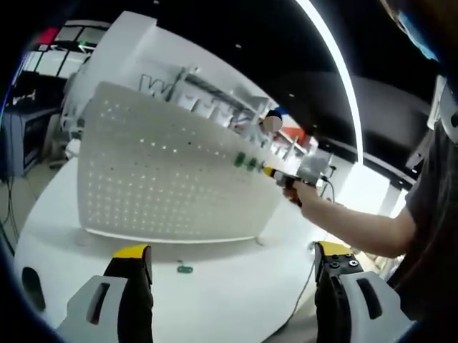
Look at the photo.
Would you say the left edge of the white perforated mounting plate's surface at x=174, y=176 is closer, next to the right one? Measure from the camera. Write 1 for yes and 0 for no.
1
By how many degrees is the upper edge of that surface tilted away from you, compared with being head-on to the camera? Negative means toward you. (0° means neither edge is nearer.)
-26
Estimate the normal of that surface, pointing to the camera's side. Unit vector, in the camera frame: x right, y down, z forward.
[0.50, 0.40, -0.77]
